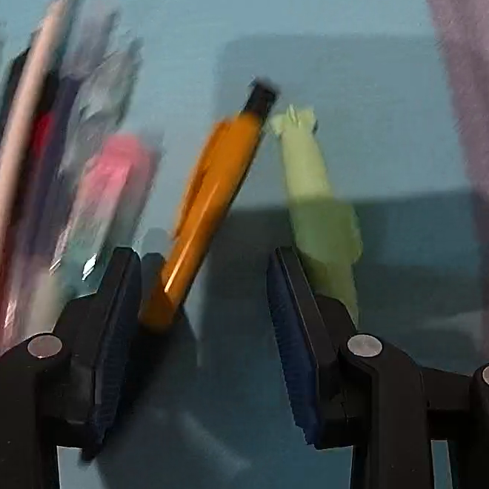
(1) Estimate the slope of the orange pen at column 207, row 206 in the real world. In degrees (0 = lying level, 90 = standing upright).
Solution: 2 deg
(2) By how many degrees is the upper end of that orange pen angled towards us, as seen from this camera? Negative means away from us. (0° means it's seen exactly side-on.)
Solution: -8
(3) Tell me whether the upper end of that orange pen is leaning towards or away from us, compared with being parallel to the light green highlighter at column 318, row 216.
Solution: towards
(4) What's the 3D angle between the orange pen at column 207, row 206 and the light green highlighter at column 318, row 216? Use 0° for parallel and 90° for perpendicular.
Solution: 35 deg
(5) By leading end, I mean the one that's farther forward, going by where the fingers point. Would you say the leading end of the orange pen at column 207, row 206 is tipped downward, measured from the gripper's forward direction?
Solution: no
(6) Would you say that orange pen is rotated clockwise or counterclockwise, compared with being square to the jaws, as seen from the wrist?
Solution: CW
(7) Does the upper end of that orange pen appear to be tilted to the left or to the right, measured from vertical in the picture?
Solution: right
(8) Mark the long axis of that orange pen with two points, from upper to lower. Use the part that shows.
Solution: column 260, row 81 and column 152, row 331
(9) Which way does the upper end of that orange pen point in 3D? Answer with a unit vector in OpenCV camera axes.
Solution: x=0.38, y=-0.92, z=0.09
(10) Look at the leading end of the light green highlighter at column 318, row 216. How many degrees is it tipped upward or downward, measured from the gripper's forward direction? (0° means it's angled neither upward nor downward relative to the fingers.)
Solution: 48 deg up
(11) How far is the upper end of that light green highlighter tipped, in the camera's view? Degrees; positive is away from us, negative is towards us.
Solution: 16
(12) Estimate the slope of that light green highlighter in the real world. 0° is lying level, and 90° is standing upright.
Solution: 5 deg
